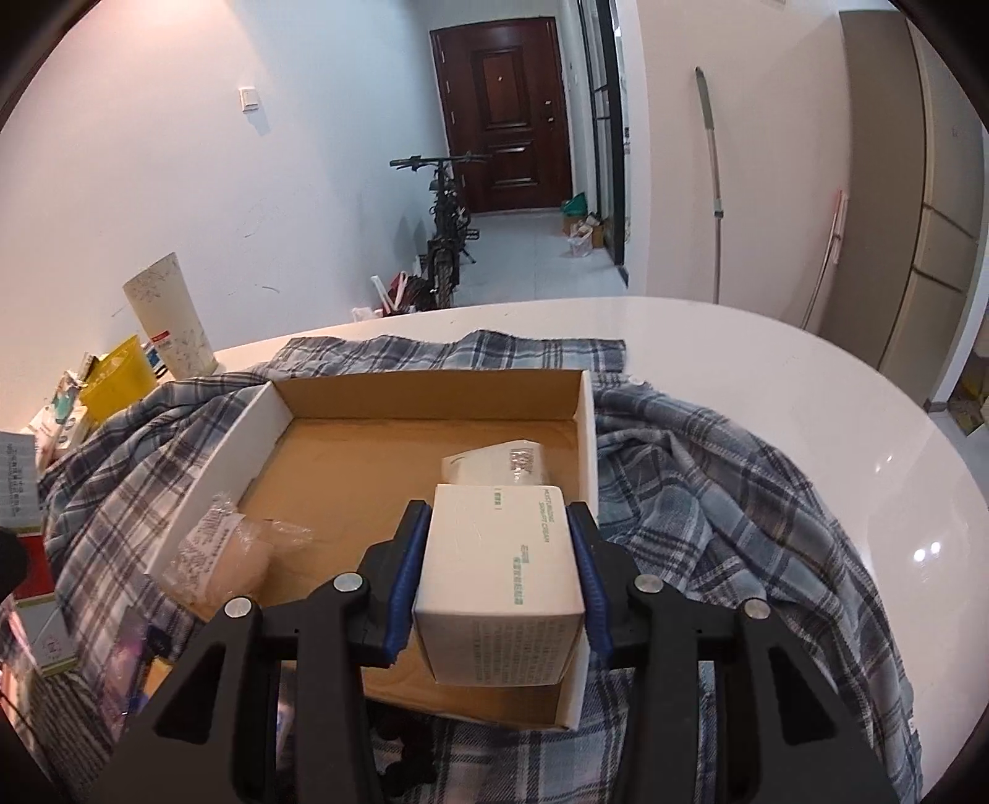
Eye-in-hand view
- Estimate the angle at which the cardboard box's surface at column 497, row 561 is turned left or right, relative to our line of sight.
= right by 2°
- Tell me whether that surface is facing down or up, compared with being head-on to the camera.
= up
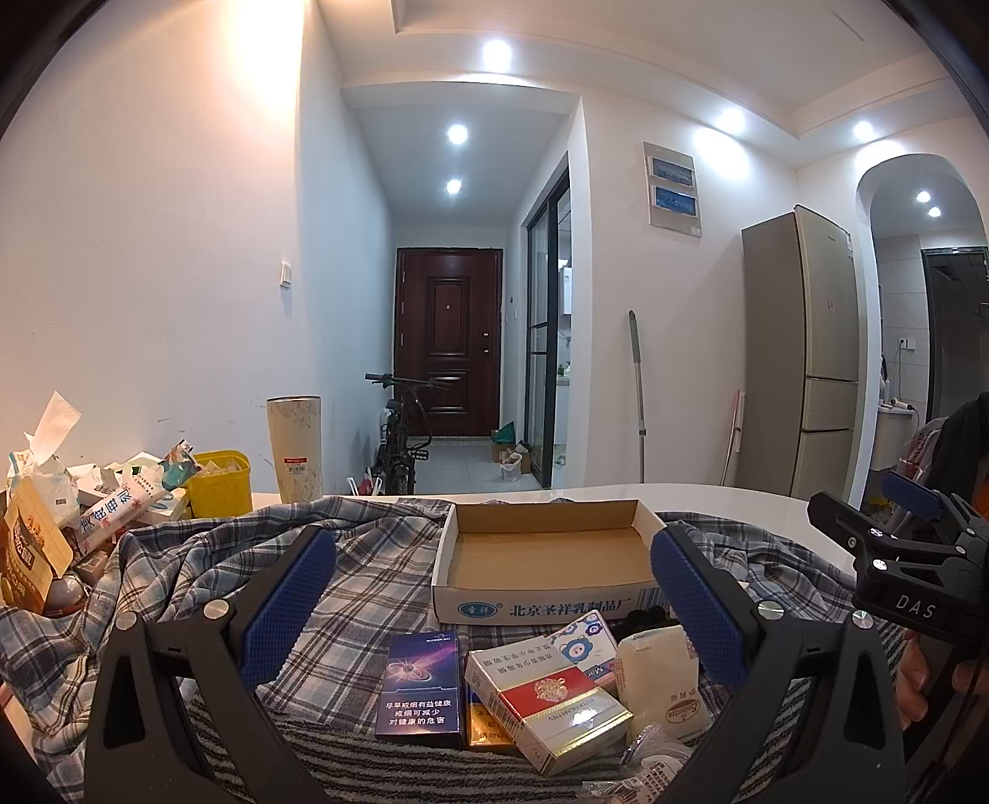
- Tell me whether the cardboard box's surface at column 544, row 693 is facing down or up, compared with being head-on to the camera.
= up
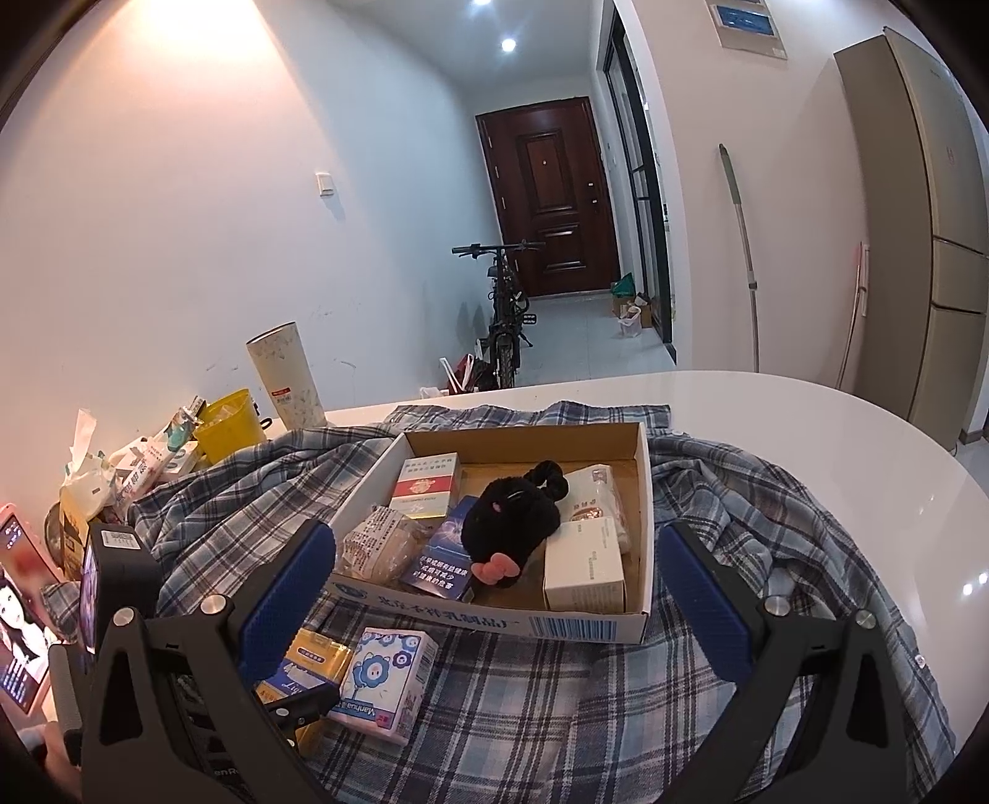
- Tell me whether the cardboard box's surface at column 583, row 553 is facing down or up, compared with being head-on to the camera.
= up
